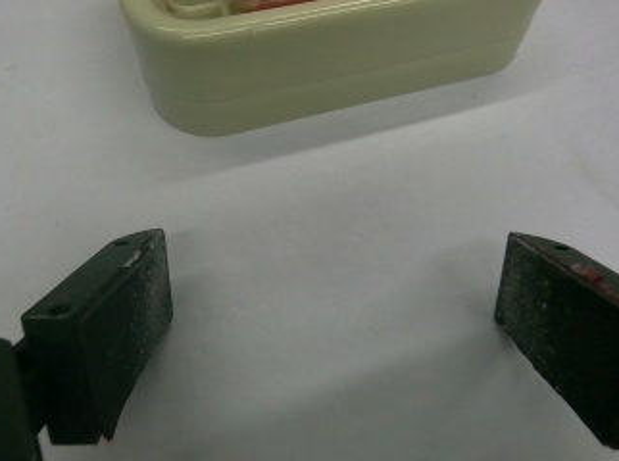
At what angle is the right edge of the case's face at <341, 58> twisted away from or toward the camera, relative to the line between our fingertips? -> away by 17°
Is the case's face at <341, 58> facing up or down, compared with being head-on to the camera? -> down
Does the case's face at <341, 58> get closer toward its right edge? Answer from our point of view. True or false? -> false
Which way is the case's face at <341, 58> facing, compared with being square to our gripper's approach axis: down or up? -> down
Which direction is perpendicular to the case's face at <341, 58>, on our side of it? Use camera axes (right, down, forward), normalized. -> x=0.31, y=0.83, z=-0.47
